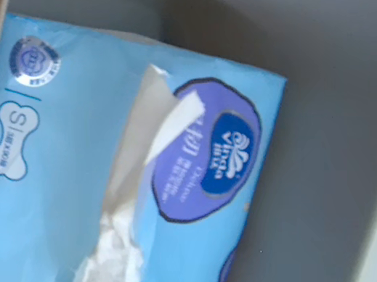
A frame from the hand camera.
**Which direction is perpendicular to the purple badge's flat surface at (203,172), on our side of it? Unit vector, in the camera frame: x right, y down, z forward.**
x=0.65, y=0.32, z=-0.68

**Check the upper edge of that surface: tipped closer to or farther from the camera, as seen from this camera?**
closer

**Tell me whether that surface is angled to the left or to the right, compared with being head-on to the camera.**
right

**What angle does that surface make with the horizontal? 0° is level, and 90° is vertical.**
6 degrees

